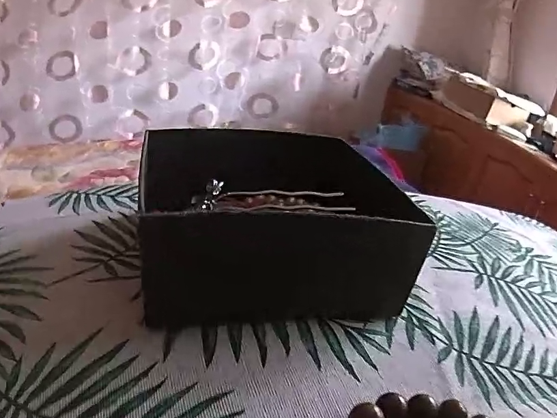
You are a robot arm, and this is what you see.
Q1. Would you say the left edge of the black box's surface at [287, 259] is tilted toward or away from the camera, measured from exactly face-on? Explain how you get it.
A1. Normal (right, down, forward): (0.24, 0.45, -0.86)
Result: toward

